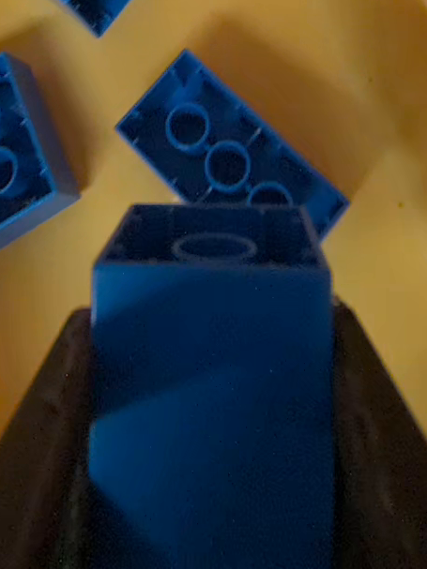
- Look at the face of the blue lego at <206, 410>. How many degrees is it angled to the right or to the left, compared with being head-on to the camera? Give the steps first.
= Normal (right, down, forward): (-0.07, 0.15, -0.99)
Result: 5 degrees left
